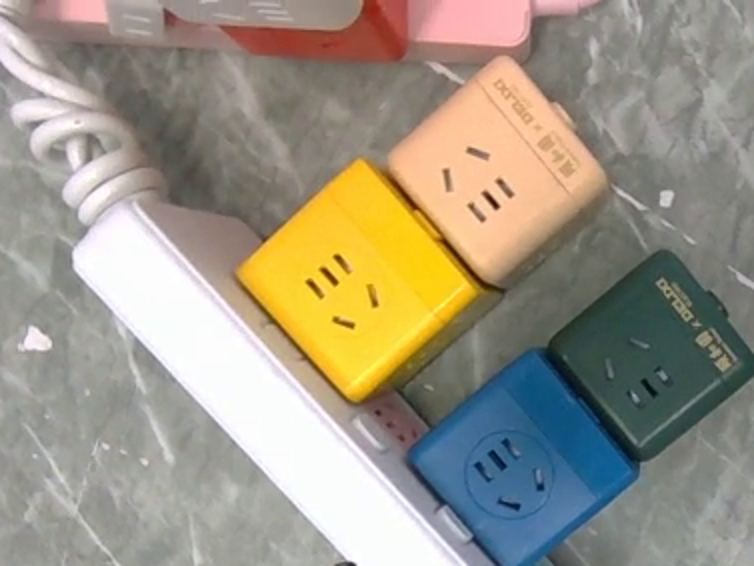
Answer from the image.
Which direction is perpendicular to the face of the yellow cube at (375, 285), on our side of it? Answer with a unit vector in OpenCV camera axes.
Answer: (-0.28, -0.05, -0.96)
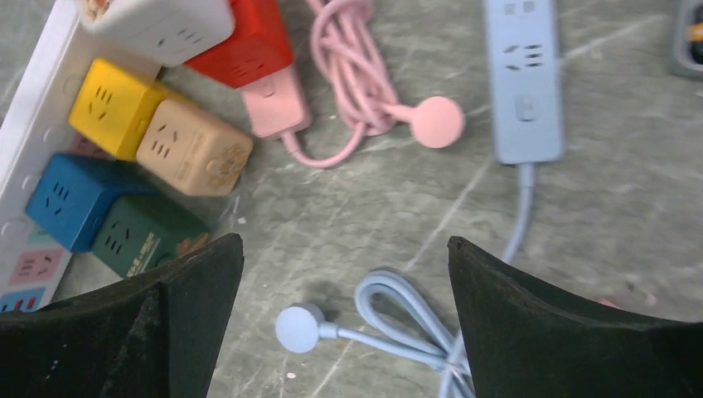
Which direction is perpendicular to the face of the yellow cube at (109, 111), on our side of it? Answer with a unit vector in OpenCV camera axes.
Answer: (-0.25, -0.02, -0.97)
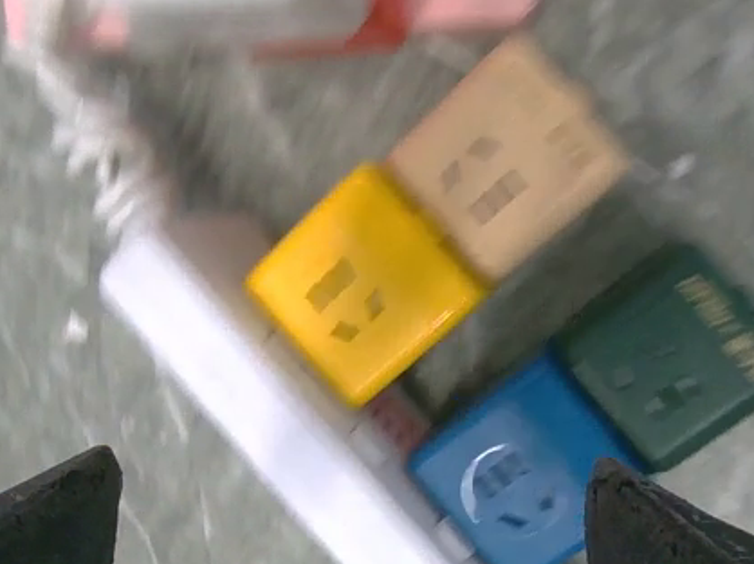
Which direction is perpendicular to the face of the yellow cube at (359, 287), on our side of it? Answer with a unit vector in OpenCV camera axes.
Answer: (-0.24, 0.07, -0.97)
